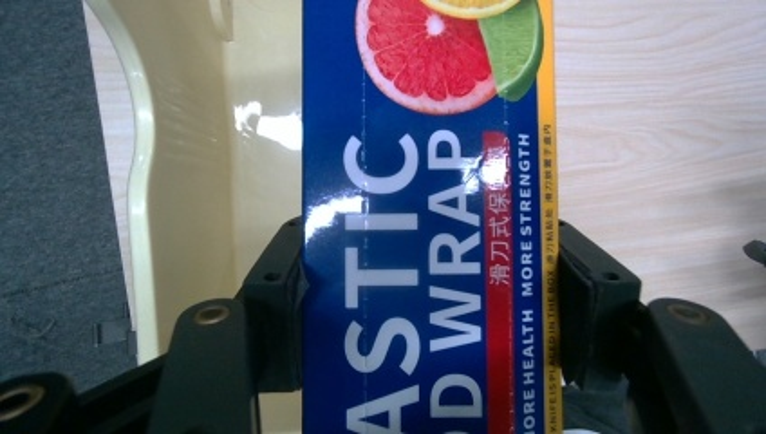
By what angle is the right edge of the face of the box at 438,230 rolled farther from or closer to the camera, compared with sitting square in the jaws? 0°
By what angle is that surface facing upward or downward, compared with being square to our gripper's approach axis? up by 21°
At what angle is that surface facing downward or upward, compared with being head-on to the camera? up by 1°
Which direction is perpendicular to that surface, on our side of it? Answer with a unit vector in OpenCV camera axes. (0.01, -0.06, -1.00)
